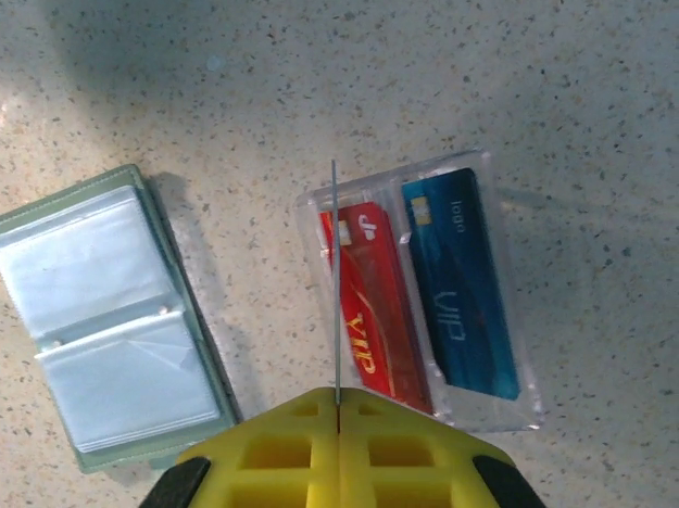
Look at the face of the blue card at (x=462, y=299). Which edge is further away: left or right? The left edge
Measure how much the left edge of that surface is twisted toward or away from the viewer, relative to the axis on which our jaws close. Away from the viewer by 51°
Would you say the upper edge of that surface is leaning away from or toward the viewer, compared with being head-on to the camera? Toward the viewer
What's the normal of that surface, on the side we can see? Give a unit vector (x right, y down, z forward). [-0.78, 0.25, -0.58]
